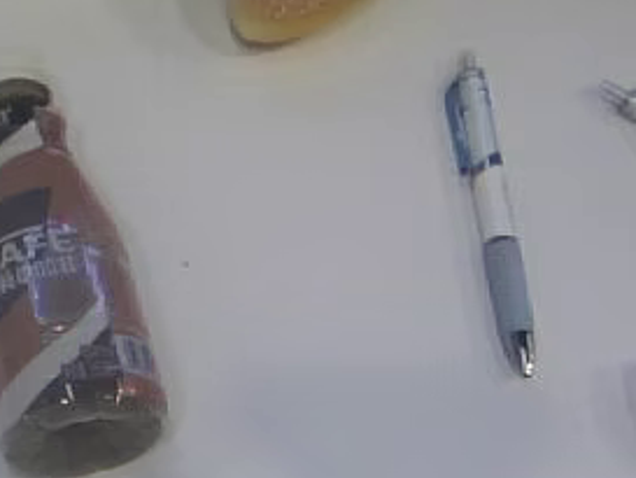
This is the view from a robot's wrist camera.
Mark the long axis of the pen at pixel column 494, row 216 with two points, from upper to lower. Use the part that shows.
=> column 460, row 56 and column 528, row 376
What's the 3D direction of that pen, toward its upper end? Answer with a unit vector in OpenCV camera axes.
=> (-0.11, -0.83, 0.55)
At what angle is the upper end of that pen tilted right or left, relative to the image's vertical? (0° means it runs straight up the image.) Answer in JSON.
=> {"direction": "left", "degrees": 12}
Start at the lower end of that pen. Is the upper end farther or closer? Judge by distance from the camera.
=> Farther
